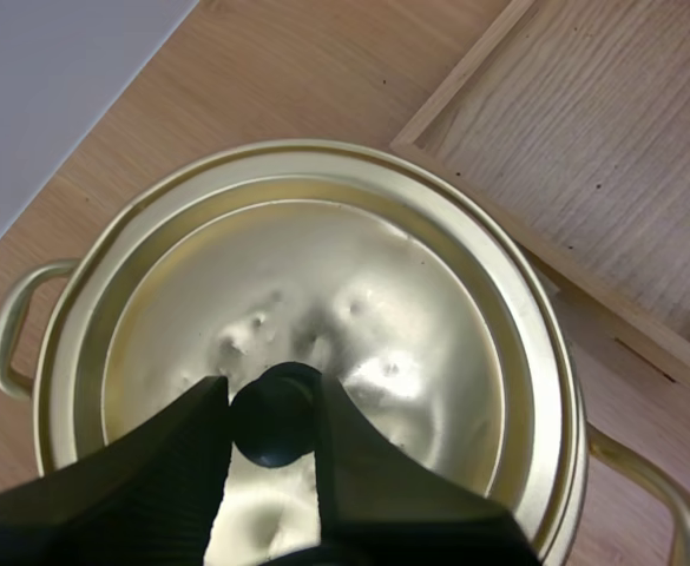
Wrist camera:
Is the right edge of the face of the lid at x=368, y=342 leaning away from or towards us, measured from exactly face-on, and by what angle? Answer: 1° towards
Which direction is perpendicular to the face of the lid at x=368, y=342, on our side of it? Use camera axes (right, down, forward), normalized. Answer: (-0.08, -0.10, -0.99)
